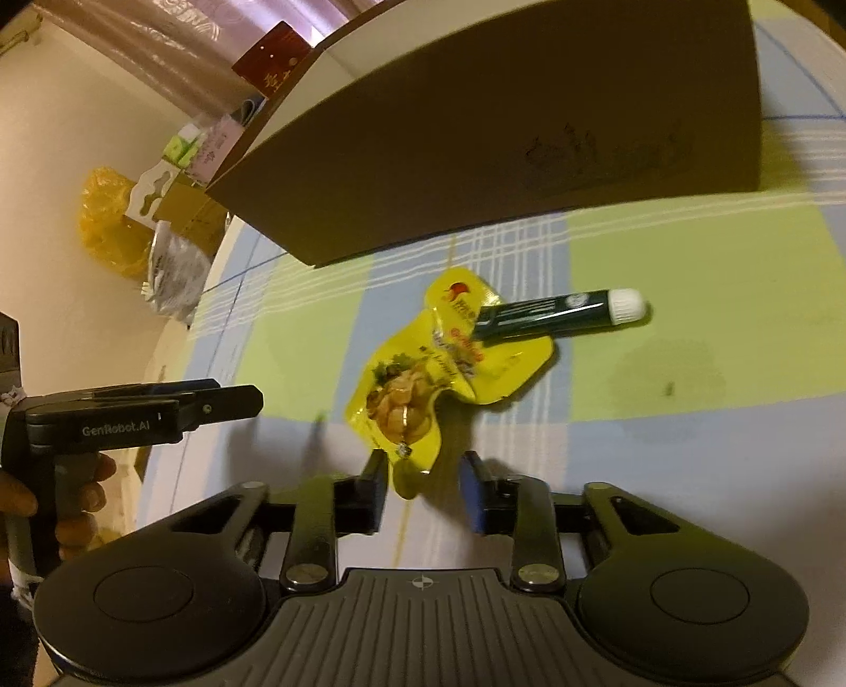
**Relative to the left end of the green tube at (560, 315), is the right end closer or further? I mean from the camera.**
Closer.

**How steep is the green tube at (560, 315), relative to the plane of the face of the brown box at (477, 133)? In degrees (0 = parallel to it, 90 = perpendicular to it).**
5 degrees.

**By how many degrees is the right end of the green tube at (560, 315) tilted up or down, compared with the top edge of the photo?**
8 degrees up.

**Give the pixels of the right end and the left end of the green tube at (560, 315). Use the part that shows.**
(648, 303) and (471, 329)

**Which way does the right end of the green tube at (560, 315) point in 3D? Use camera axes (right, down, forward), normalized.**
x=0.81, y=-0.12, z=-0.57

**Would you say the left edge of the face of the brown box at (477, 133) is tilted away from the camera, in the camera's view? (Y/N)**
Y

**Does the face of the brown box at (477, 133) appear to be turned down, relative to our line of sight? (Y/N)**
Y

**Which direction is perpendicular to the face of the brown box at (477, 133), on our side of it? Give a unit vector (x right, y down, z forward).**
x=-0.21, y=0.92, z=-0.34

